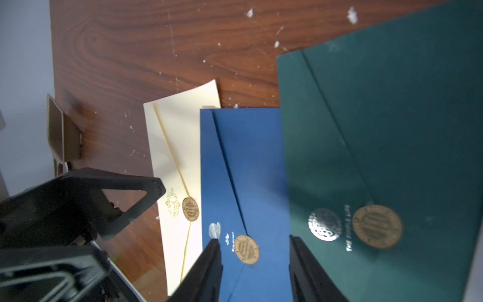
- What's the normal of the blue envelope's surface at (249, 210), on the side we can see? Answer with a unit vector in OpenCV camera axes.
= (-0.51, 0.03, -0.86)
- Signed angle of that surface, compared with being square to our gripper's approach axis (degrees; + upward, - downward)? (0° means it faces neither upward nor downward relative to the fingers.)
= 24
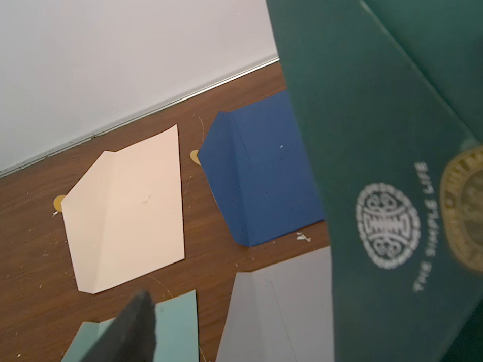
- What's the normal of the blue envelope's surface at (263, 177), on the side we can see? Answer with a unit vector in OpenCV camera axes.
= (-0.32, -0.58, -0.75)
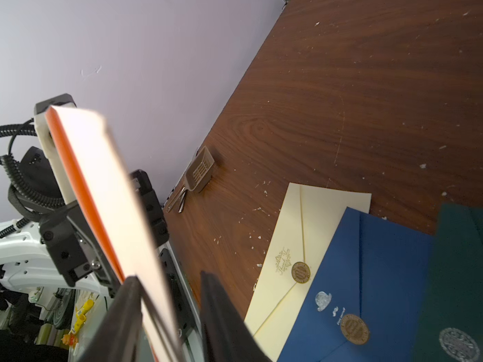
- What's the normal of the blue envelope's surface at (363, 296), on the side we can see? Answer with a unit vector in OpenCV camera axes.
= (-0.65, -0.45, -0.61)
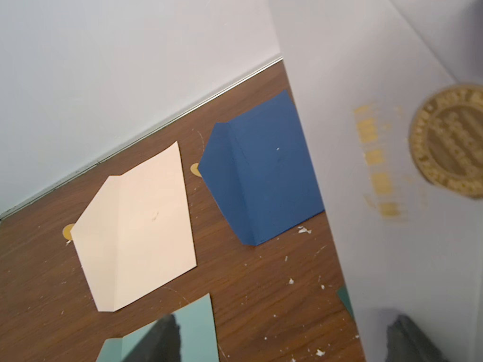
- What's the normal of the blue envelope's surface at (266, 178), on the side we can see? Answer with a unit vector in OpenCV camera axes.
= (-0.42, -0.54, -0.73)
